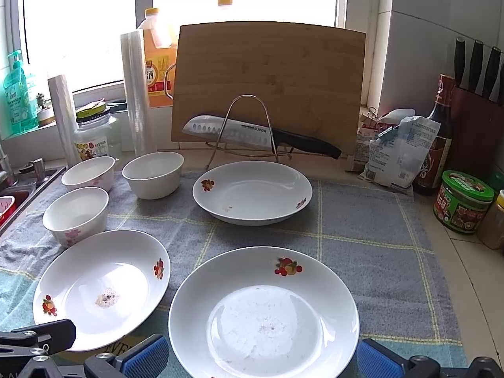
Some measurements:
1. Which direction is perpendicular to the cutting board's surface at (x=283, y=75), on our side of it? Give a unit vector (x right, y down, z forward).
(-0.15, 0.18, -0.97)
